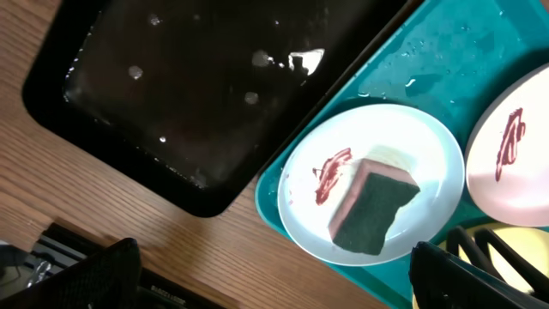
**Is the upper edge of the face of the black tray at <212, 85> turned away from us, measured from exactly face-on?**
no

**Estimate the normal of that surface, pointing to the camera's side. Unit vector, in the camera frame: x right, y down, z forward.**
[0.04, 0.40, -0.91]

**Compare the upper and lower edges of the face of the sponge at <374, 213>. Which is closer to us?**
the upper edge

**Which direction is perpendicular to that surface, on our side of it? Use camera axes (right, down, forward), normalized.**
[0.01, 0.39, -0.92]

